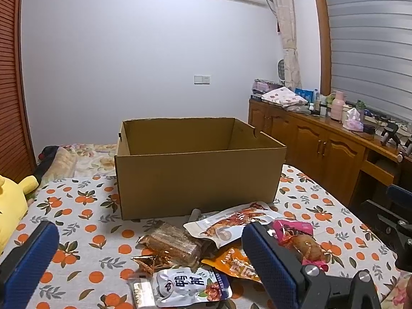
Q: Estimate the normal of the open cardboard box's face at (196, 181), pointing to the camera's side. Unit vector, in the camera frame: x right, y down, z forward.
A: (0.31, 0.41, -0.86)
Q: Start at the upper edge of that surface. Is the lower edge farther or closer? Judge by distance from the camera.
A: Farther.
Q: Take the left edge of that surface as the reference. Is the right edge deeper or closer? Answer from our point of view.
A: Deeper.
